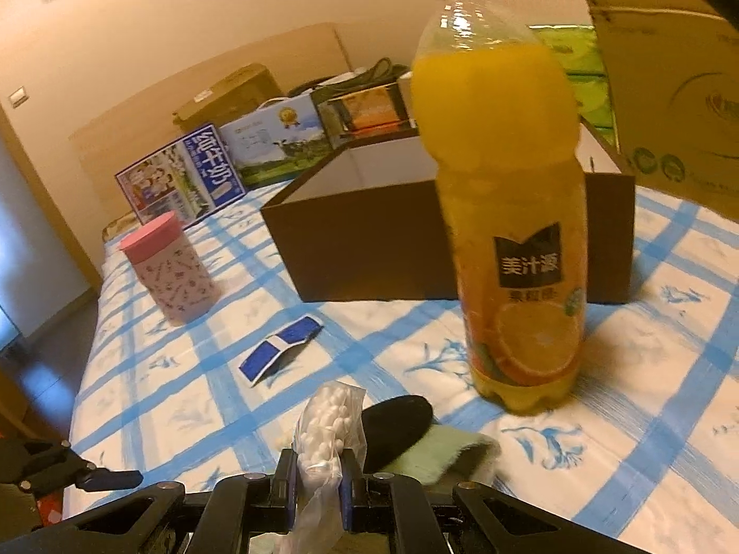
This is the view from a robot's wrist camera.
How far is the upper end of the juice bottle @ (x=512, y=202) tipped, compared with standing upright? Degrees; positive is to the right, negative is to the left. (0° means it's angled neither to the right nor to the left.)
-1

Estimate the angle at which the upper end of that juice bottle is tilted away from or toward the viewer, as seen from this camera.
20° toward

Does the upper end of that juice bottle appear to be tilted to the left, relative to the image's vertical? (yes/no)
yes

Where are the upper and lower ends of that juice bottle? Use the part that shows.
(x=458, y=1) and (x=524, y=412)

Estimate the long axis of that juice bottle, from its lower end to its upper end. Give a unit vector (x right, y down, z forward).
(-0.25, -0.89, -0.38)

